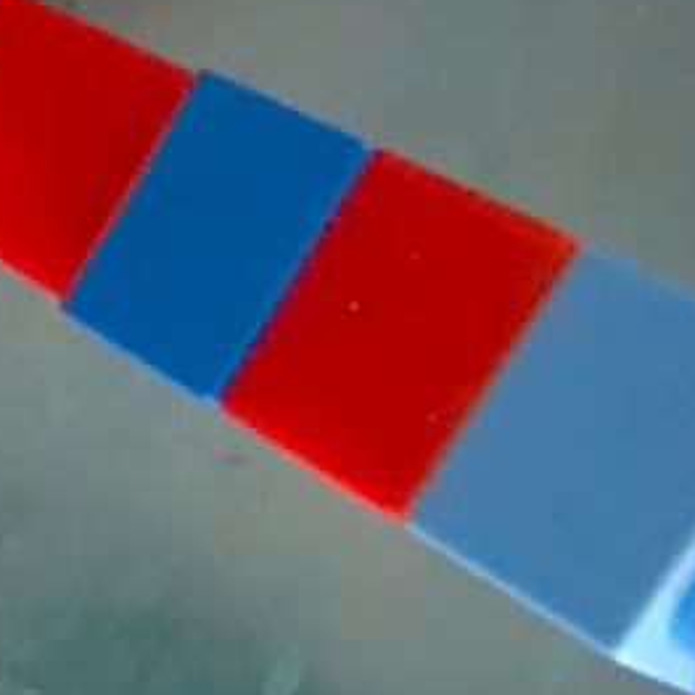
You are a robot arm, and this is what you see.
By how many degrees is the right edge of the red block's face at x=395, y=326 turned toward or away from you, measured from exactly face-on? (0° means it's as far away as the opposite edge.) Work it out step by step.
Normal (right, down, forward): x=-0.41, y=-0.15, z=-0.90
Result: Toward by 24°.
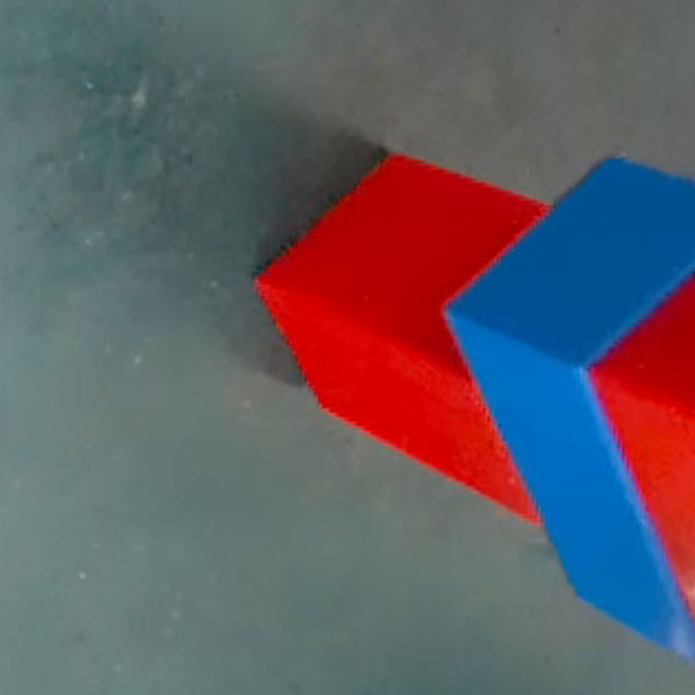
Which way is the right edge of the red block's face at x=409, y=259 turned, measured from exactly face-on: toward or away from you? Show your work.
Normal (right, down, forward): x=-0.30, y=-0.60, z=-0.74
Result: Toward.
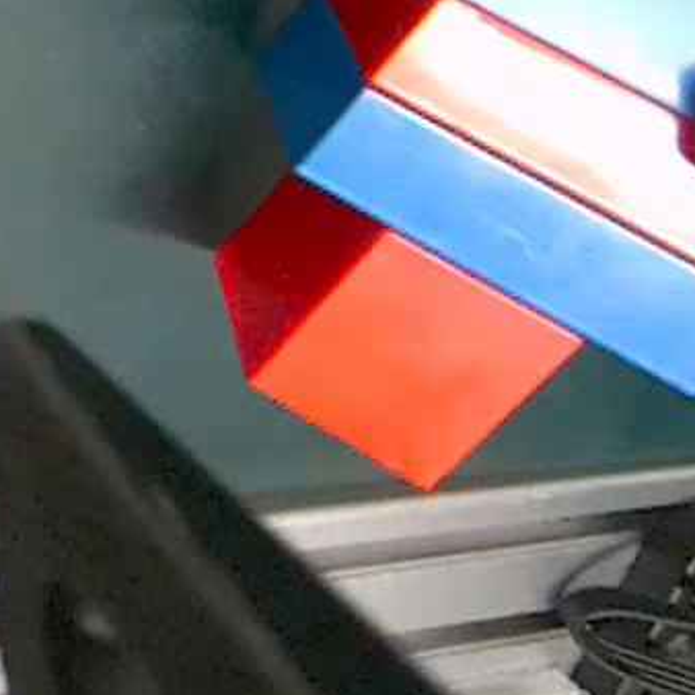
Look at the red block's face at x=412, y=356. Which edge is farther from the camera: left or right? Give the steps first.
Normal (right, down, forward): x=0.27, y=0.67, z=-0.69
Result: Right.
